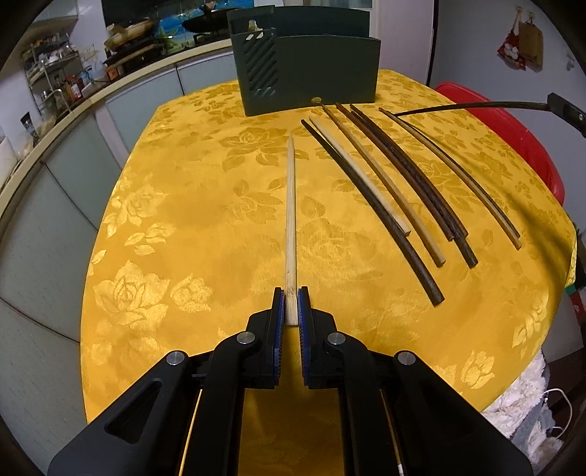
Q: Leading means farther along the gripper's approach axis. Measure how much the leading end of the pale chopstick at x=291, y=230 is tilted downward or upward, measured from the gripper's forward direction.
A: 40 degrees upward
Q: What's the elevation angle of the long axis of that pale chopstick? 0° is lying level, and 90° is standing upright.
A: 0 degrees
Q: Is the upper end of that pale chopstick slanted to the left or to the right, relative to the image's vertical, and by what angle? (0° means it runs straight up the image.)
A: 0 degrees
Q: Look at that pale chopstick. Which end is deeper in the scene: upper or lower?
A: The upper end
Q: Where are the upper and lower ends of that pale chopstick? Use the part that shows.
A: x=291, y=135 and x=290, y=326
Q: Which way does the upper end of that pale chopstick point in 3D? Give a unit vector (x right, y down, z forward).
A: (0.00, -0.81, 0.59)
